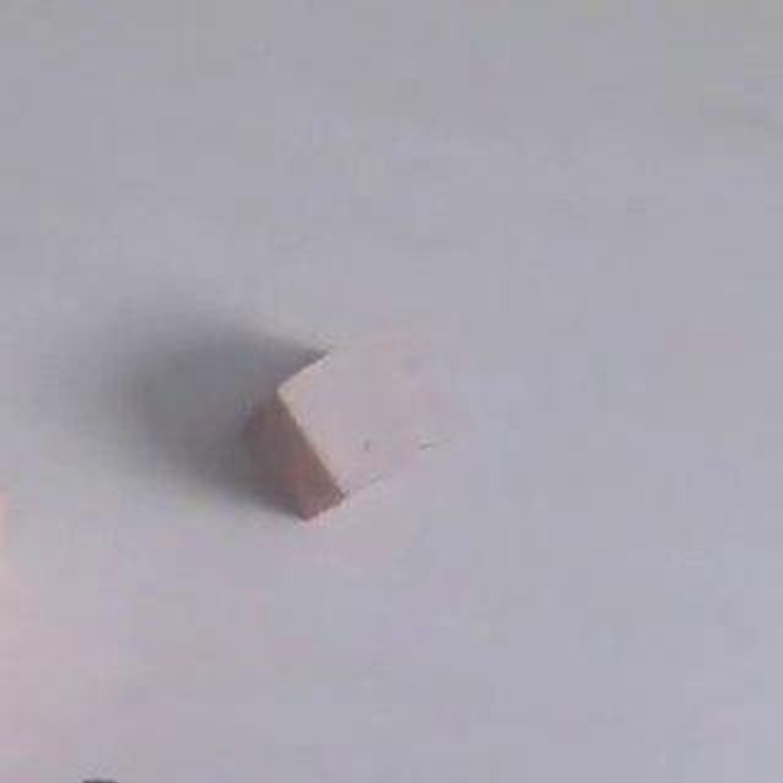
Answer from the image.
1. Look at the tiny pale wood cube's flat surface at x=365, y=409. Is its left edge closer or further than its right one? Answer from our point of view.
closer
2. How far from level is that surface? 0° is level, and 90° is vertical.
1°
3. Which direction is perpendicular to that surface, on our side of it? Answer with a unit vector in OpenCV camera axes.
x=0.31, y=-0.27, z=-0.91
